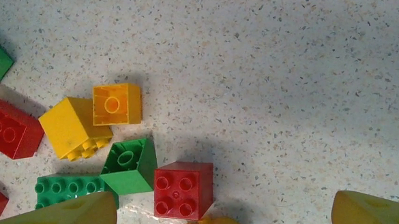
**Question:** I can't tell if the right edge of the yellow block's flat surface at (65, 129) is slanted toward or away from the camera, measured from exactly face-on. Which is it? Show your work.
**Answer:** Normal (right, down, forward): [-0.26, -0.04, -0.96]
Result: toward the camera

